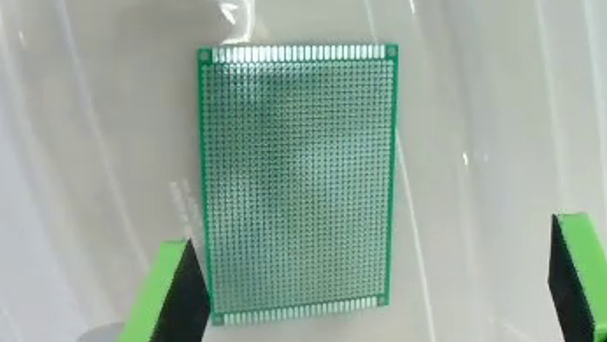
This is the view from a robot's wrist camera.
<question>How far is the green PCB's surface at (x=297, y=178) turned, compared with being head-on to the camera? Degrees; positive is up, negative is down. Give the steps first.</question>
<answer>Normal (right, down, forward): (0.20, 0.33, -0.92)
Result: -20</answer>
